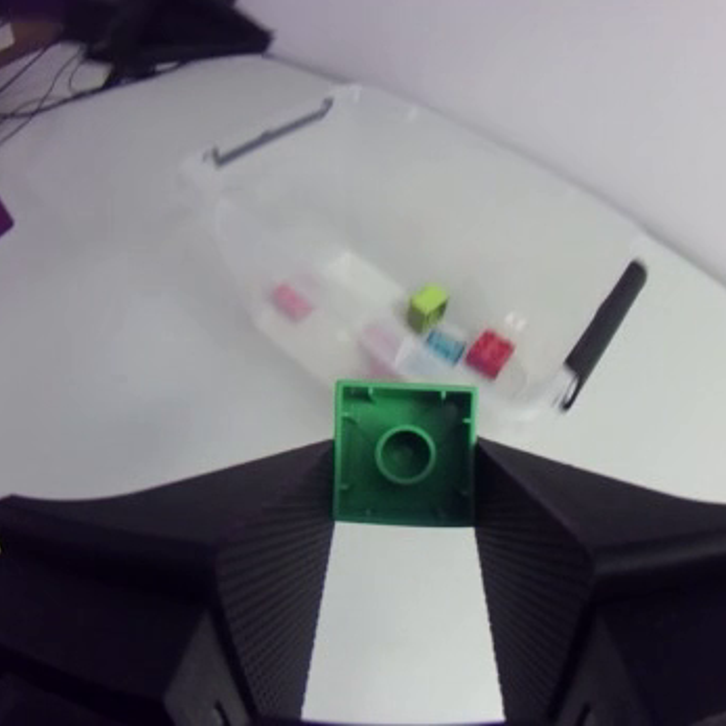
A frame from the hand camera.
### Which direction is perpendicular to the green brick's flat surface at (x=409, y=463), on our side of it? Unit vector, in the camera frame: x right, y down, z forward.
[-0.02, -0.12, -0.99]

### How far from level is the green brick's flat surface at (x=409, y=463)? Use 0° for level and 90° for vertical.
25°.

